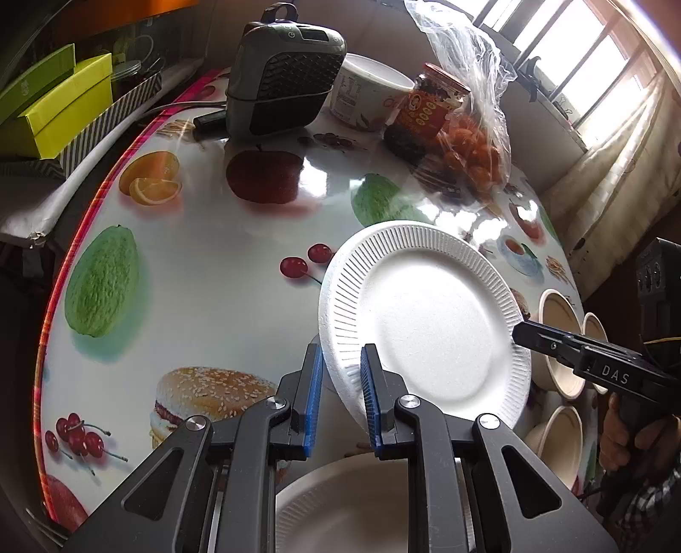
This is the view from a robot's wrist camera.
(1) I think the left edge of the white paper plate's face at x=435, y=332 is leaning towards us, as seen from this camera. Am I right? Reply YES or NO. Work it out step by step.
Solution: Normal (right, down, forward): x=0.31, y=-0.42, z=-0.85
Result: YES
